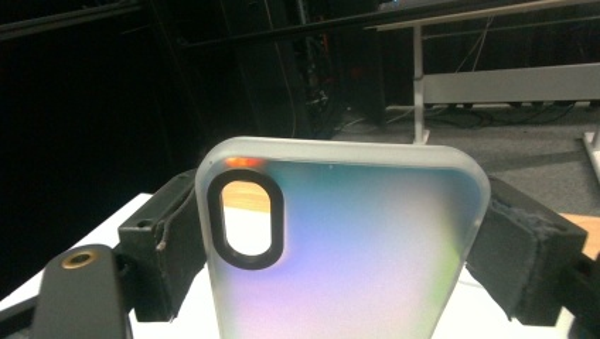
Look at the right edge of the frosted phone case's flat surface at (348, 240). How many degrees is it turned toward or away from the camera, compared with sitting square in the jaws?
2° toward

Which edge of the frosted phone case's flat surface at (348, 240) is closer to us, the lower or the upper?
Upper

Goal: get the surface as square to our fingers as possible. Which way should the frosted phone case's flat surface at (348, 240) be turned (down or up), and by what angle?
Turn it 7° up

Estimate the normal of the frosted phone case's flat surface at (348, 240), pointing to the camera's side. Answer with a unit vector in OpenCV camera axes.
(-0.03, 0.42, -0.91)

